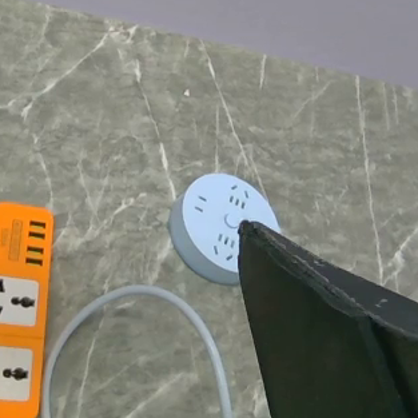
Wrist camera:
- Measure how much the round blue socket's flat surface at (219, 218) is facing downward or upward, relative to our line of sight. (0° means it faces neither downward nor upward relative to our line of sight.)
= 29 deg upward
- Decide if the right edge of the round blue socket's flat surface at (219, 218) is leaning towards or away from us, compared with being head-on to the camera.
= away from us
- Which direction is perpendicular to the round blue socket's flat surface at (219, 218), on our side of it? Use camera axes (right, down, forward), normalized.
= (0.46, -0.44, -0.77)
